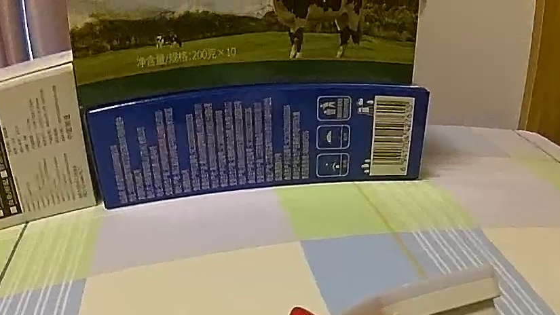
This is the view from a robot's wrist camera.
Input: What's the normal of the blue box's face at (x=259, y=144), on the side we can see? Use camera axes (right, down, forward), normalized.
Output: (0.20, 0.30, -0.93)
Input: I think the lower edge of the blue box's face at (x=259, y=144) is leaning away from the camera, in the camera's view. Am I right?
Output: Yep.
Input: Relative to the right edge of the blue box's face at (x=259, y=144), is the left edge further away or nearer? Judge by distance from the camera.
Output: Nearer.
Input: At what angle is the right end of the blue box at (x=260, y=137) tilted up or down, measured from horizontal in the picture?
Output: Up by 5°.
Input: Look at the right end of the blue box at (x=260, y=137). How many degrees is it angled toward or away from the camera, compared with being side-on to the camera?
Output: Away by 10°.
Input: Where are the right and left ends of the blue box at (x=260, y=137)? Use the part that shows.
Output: (x=430, y=134) and (x=91, y=162)
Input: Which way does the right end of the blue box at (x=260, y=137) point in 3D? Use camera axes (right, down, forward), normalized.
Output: (0.98, -0.08, 0.18)
